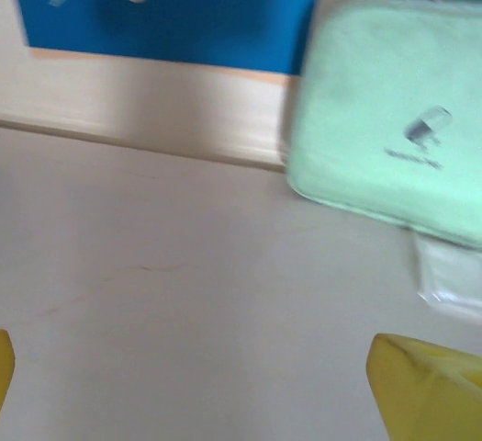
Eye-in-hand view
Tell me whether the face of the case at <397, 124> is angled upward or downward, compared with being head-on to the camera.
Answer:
down
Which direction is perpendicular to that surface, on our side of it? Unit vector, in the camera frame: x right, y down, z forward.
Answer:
(-0.36, 0.57, -0.74)
